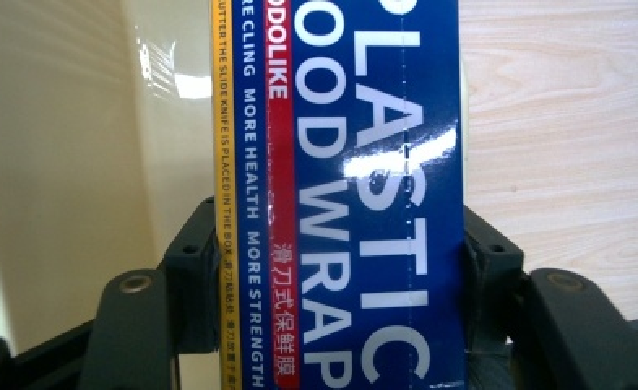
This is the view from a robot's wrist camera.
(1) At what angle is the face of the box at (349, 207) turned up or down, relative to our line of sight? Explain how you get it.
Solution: Normal (right, down, forward): x=0.09, y=0.02, z=-1.00
Result: 3° down.
